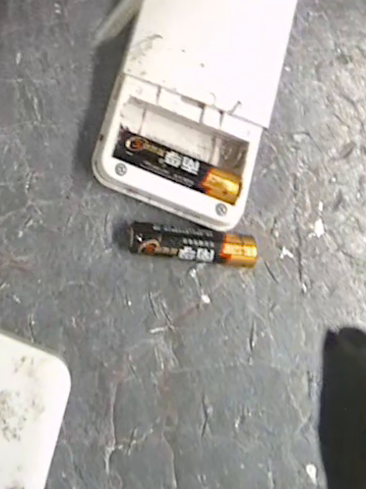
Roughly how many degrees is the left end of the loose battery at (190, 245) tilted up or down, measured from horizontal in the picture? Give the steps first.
Ends: left (125, 237); right (258, 254)
Result: 7° up

